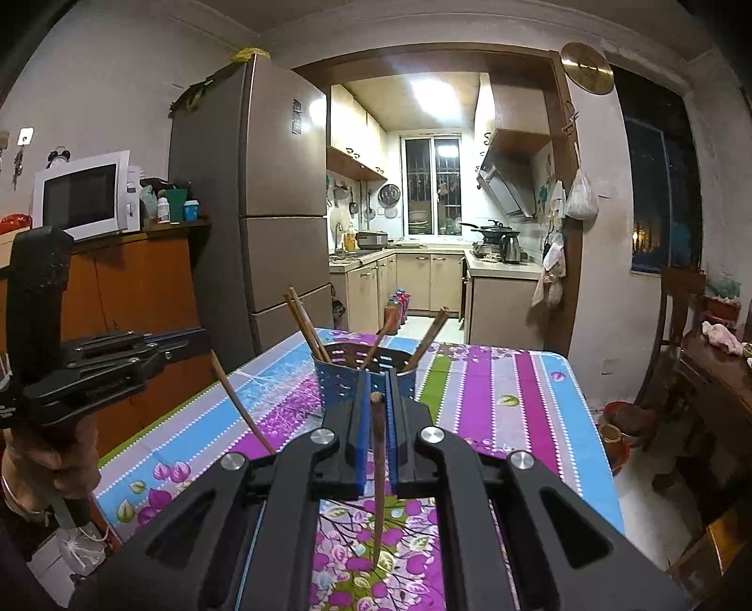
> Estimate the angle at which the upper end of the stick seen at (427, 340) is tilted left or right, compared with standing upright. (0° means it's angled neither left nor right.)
Right by 31°.
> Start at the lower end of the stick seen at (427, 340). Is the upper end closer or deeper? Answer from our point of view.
Closer.
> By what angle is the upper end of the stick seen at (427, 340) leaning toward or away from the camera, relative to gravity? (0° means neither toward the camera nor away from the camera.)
Away from the camera by 7°.
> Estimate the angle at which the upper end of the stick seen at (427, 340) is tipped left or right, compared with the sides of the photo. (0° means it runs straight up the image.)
Right by 33°.
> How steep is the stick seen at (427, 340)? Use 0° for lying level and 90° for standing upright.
59°.
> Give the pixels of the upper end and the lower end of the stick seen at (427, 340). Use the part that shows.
(448, 308) and (406, 372)
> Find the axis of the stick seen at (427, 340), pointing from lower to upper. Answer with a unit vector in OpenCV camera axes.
[0.49, -0.84, -0.23]
